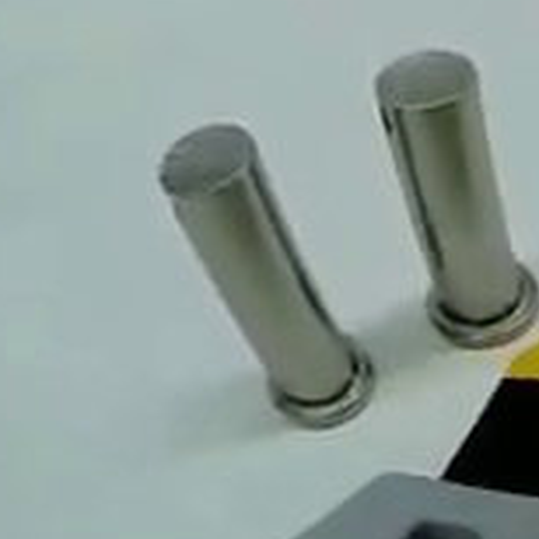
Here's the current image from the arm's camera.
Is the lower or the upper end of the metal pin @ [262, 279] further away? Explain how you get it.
Ends: upper [195, 130]; lower [343, 421]
Axis, lower to upper (right, down, forward): (-0.33, -0.69, -0.64)
Result: The lower end.

